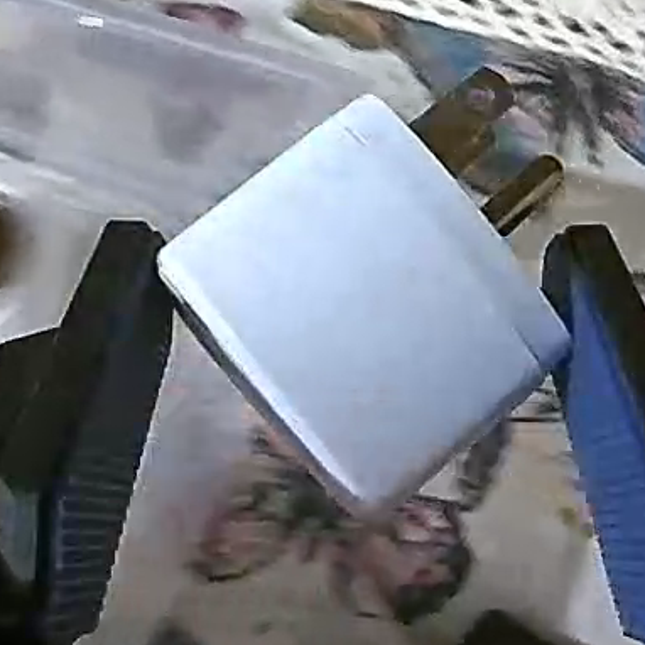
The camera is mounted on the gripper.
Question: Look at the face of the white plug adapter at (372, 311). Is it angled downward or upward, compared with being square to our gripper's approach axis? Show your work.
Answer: Normal (right, down, forward): [0.05, 0.02, -1.00]
Fingers: [0.02, -0.54, 0.84]
Result: up

